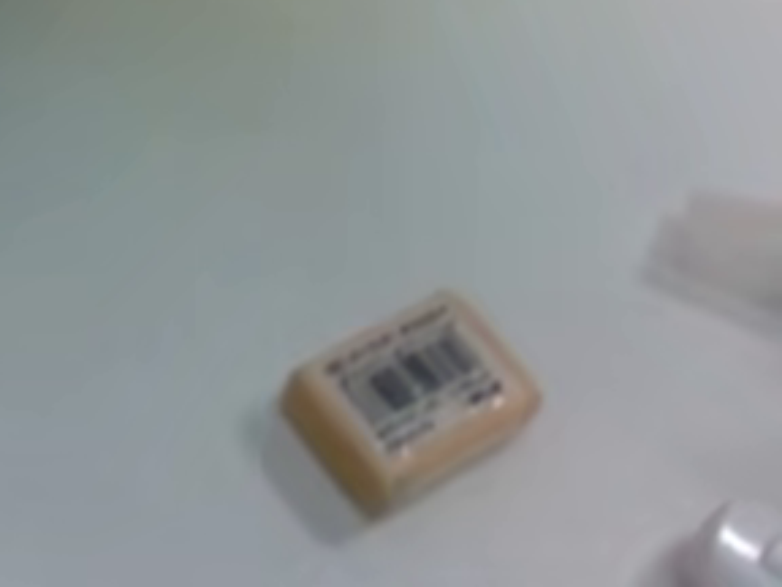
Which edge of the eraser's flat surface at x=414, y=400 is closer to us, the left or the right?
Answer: The left edge
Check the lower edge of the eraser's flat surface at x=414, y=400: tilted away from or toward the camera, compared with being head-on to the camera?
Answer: Toward the camera
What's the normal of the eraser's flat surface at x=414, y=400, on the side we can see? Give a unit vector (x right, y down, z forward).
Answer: [0.30, -0.50, -0.81]
